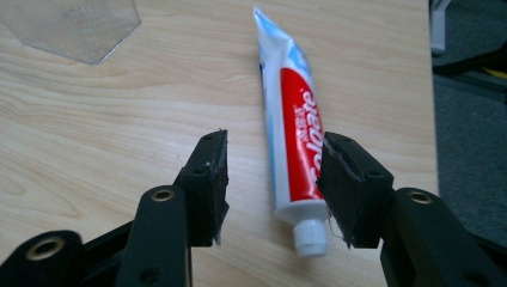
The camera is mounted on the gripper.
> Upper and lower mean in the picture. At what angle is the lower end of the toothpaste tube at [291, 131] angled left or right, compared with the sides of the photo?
9 deg right
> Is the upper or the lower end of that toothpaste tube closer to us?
Lower
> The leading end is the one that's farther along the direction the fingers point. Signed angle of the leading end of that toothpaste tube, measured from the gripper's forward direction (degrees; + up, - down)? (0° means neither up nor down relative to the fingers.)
40
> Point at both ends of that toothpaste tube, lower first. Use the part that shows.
[311, 256] and [270, 4]
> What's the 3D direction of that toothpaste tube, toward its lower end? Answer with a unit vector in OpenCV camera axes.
(0.06, 0.84, -0.53)
